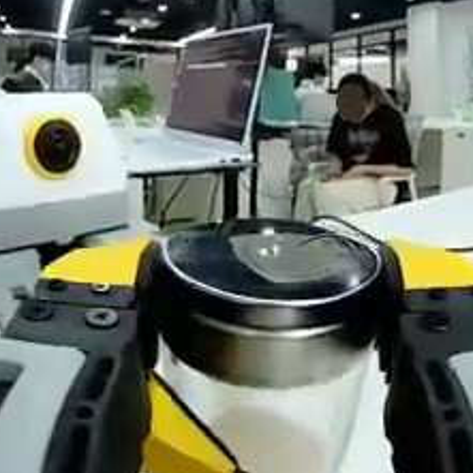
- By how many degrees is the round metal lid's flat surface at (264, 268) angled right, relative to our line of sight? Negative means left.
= 3
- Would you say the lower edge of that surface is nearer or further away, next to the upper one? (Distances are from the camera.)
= Nearer
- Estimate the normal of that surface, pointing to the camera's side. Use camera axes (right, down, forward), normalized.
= [0.01, -0.90, -0.44]
